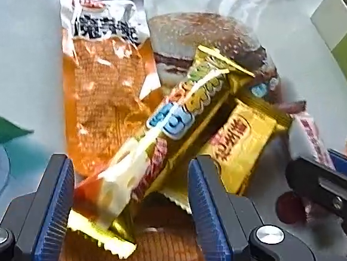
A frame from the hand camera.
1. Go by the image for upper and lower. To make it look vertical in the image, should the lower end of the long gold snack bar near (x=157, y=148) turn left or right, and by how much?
turn it 40° right
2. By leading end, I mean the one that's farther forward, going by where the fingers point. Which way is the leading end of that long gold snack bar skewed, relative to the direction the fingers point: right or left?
right
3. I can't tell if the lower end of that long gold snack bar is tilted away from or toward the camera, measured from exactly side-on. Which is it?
toward
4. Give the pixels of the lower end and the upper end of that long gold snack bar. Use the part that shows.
(x=80, y=236) and (x=231, y=56)
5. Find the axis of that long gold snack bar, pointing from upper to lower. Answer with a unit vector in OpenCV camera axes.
x=-0.54, y=0.66, z=-0.52
